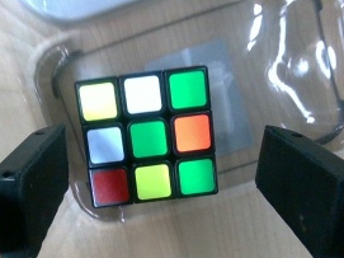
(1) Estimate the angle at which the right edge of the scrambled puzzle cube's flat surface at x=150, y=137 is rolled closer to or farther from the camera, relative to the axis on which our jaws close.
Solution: 0°
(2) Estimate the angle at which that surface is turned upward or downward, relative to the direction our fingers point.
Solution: 11° up
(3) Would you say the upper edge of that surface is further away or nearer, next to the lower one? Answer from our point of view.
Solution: Nearer
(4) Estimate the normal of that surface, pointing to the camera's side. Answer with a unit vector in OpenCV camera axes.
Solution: (0.13, 0.11, -0.98)
